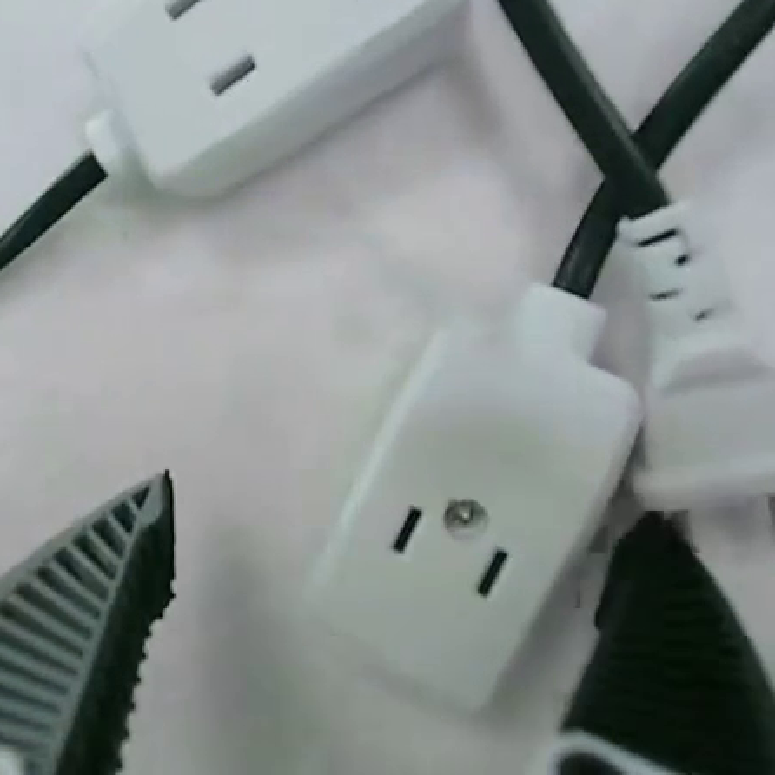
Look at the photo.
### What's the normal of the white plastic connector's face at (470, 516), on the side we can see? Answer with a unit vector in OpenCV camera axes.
[-0.06, 0.05, -1.00]

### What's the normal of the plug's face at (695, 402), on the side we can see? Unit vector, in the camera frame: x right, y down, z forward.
[-0.08, 0.25, -0.96]

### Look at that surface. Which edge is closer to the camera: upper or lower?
The upper edge

